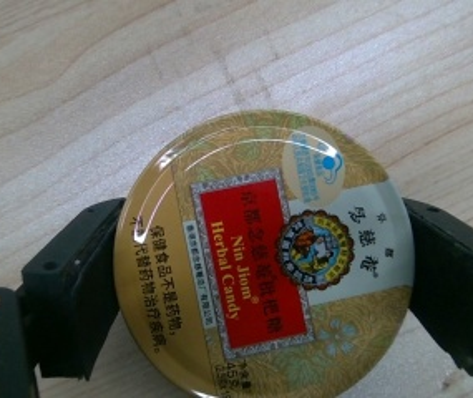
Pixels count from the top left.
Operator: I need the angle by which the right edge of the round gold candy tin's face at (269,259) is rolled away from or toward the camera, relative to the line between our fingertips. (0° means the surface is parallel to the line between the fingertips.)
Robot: Away from the camera by 2 degrees.
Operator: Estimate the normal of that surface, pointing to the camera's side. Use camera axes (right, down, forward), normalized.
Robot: x=0.07, y=-0.04, z=-1.00
